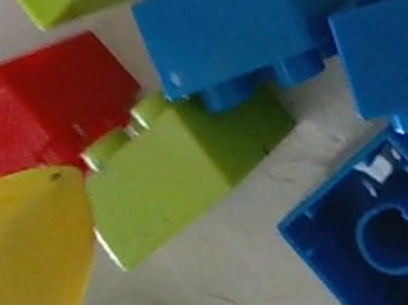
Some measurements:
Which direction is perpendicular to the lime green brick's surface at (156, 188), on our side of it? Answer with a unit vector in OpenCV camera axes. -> (-0.45, 0.37, -0.81)
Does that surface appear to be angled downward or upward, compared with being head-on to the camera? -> Down.
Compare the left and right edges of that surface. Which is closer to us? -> Right.
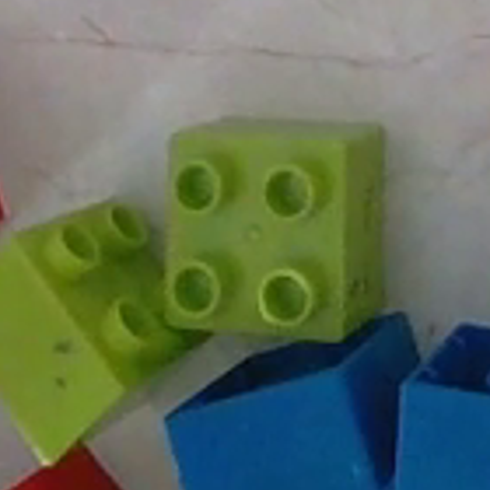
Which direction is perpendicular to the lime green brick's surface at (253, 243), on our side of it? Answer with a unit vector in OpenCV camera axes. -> (-0.37, 0.17, -0.91)
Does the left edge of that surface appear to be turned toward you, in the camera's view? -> No.
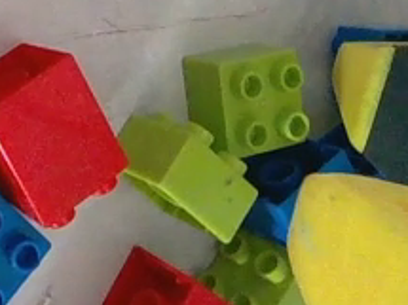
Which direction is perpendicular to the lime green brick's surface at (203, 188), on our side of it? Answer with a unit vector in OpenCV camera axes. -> (0.61, 0.19, -0.77)
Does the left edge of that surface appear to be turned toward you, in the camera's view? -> Yes.
